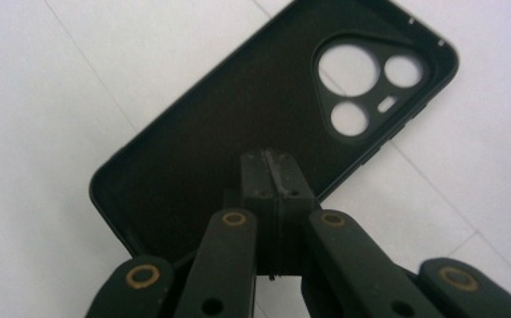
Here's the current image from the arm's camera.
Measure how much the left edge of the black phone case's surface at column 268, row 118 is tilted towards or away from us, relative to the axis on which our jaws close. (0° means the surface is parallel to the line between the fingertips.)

5 deg away

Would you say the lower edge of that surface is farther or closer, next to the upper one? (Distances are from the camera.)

closer

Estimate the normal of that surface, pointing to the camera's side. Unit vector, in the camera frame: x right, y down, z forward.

x=-0.03, y=-0.21, z=-0.98

